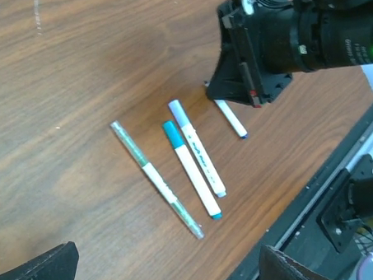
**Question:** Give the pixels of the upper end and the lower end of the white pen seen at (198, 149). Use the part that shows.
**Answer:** (172, 101) and (223, 196)

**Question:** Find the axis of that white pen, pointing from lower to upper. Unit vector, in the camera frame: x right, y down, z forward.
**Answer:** (-0.48, -0.88, -0.01)

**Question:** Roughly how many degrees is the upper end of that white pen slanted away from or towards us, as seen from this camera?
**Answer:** 3° towards

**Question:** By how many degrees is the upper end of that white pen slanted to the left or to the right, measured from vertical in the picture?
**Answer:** 28° left

